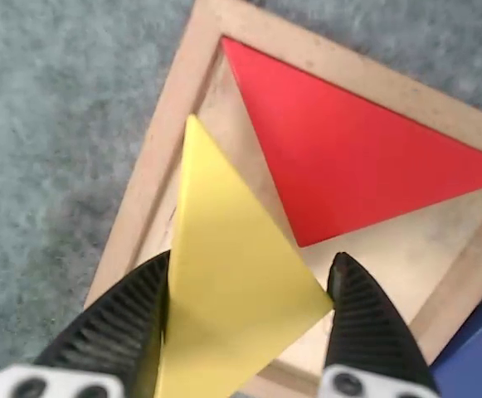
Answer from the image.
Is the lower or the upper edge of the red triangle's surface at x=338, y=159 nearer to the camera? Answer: upper
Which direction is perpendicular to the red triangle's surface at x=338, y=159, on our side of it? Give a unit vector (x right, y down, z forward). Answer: [-0.02, 0.31, -0.95]
